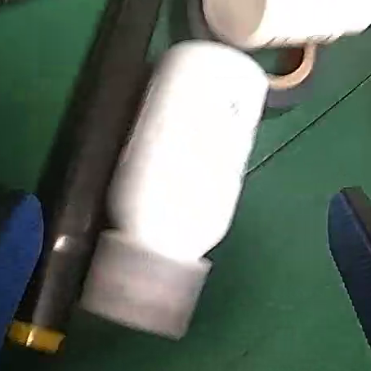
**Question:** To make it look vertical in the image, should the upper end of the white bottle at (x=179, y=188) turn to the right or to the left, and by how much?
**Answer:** Turn it 17° left

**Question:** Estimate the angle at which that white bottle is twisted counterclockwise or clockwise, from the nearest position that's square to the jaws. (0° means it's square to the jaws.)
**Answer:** 21° CW

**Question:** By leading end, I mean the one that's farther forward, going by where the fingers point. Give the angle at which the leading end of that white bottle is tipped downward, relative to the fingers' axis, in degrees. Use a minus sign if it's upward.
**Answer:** -51

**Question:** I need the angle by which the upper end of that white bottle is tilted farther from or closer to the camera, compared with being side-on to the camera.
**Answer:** 10° farther

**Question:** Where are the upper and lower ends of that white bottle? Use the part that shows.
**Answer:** (x=222, y=44) and (x=134, y=330)

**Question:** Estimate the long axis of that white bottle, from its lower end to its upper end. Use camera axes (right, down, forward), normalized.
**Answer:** [0.28, -0.94, 0.17]

